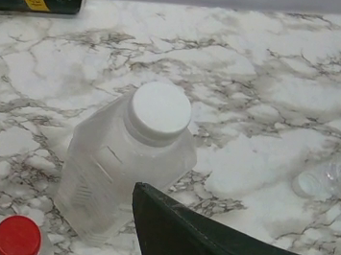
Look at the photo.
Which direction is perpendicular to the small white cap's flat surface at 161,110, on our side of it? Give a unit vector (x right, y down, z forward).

[0.36, -0.43, -0.83]

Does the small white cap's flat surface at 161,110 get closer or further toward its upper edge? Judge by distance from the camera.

Further

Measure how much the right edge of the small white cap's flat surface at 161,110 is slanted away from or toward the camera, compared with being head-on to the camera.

Away by 23 deg

